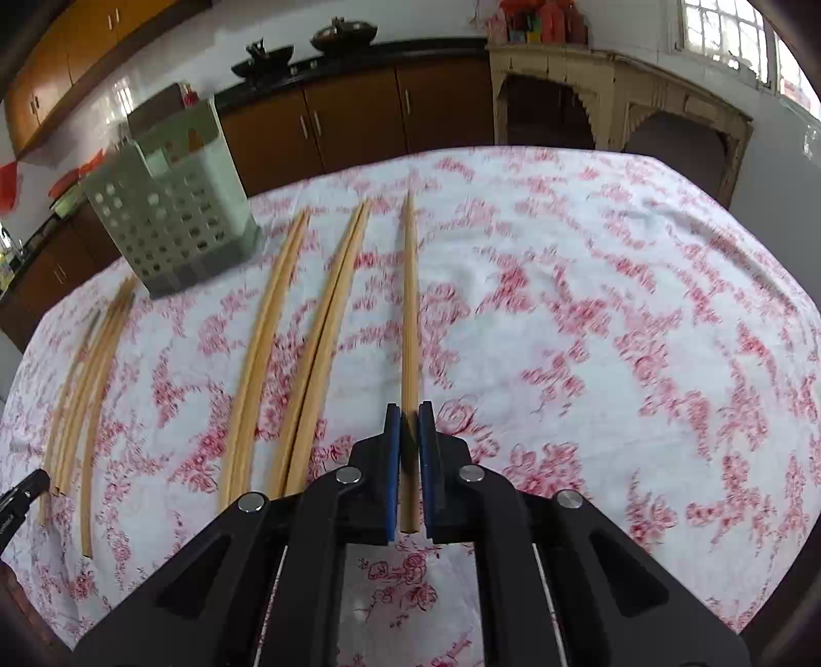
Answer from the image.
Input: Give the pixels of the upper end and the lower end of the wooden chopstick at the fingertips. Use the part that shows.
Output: 410,190 and 410,532
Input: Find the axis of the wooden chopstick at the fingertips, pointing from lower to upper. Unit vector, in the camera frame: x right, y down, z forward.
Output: x=0.00, y=-0.75, z=0.66
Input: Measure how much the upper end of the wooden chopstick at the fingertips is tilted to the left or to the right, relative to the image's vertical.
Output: 0 degrees
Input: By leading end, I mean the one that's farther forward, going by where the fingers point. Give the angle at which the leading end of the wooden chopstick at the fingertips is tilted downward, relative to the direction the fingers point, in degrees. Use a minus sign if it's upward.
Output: -34
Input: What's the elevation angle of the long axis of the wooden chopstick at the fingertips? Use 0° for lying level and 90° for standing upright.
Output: 1 degree
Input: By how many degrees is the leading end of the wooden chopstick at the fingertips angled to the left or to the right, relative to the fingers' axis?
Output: 0 degrees
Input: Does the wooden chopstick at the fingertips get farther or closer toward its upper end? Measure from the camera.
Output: Farther
